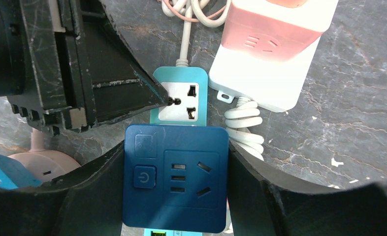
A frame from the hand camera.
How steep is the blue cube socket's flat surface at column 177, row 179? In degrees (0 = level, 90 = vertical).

1°

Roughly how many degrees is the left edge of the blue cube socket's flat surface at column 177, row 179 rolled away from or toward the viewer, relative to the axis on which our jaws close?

4° away

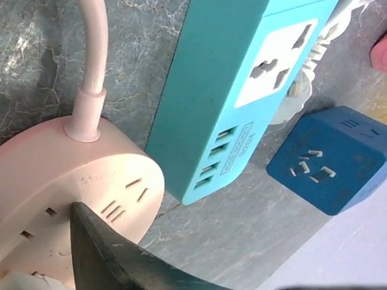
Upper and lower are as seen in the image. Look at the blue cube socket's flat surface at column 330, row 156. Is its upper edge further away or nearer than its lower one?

nearer

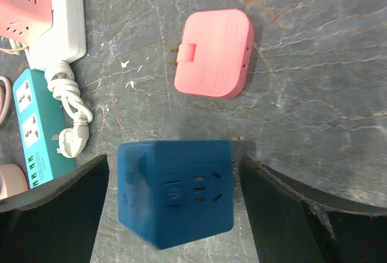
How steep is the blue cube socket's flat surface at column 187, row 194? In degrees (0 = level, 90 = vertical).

62°

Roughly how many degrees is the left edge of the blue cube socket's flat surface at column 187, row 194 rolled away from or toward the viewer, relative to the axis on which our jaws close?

29° toward

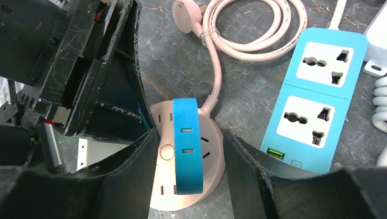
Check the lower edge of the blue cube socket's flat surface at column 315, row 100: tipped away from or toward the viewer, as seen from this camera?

toward

